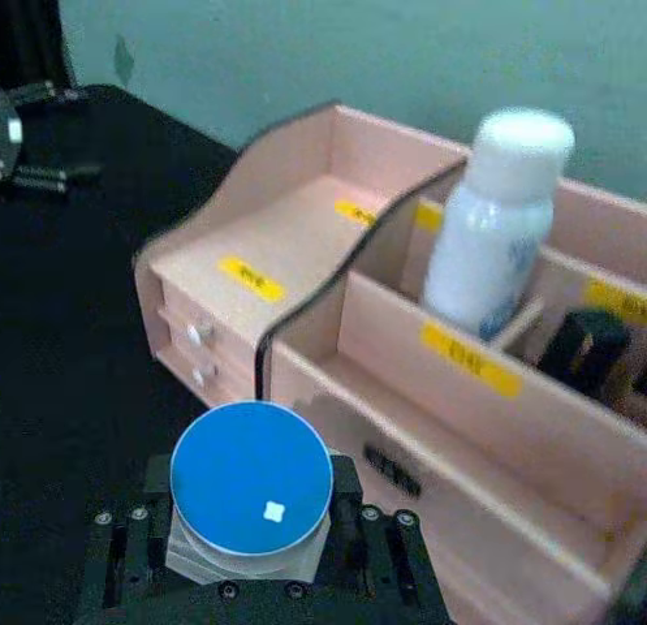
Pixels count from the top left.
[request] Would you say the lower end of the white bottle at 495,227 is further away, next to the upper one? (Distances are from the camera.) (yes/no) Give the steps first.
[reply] Ends: lower 459,332; upper 534,110
Axis, upper to lower (right, down, forward): [-0.10, 0.80, 0.59]
Result: Yes
